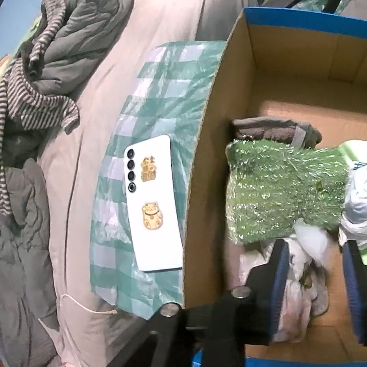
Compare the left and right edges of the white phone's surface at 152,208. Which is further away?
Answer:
the left edge
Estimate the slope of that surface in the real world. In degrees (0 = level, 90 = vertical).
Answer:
1°
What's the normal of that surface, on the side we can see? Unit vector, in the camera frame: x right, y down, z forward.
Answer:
x=-0.40, y=-0.15, z=-0.90
